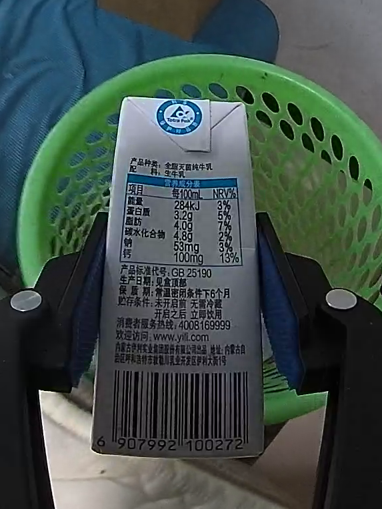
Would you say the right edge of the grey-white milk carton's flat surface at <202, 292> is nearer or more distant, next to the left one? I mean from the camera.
more distant
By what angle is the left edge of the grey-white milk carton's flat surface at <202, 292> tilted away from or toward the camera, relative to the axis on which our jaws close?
toward the camera by 6 degrees
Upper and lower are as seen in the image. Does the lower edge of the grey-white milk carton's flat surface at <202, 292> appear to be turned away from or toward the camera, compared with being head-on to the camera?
toward the camera
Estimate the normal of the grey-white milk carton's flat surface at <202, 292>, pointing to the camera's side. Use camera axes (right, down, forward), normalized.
x=0.15, y=-0.31, z=-0.94
